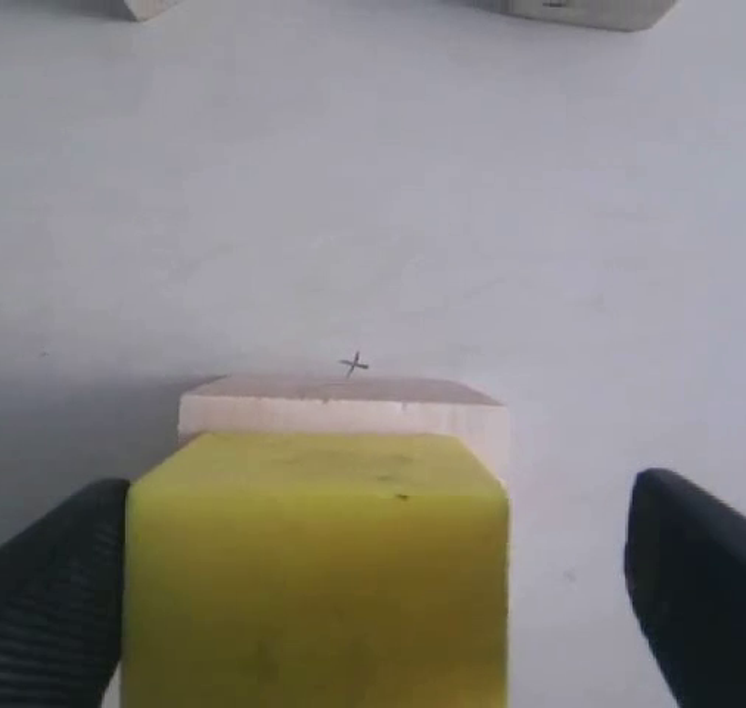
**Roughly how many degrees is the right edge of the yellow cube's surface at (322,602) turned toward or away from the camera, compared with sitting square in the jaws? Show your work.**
Normal (right, down, forward): [0.06, 0.02, -1.00]
Line between the fingertips: [1.00, 0.02, 0.02]
Result: Away by 2°

